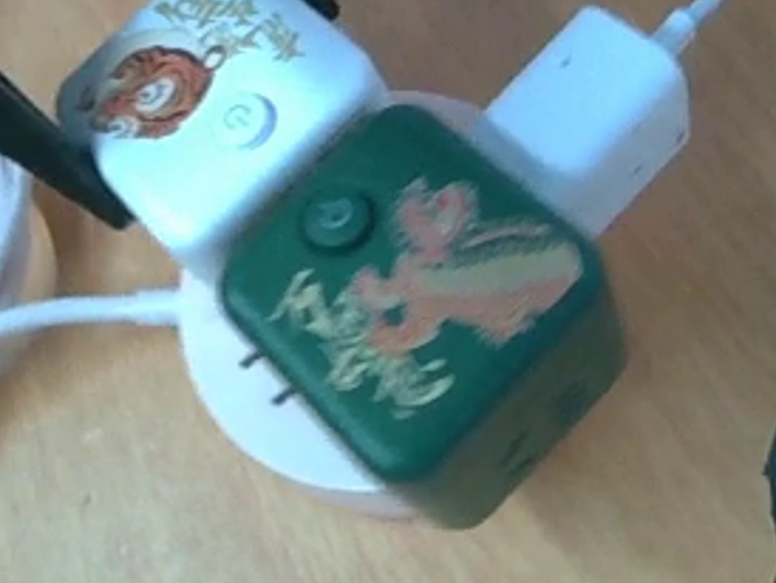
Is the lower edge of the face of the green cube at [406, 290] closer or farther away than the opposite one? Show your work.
Normal (right, down, forward): (-0.25, -0.33, -0.91)
Result: closer
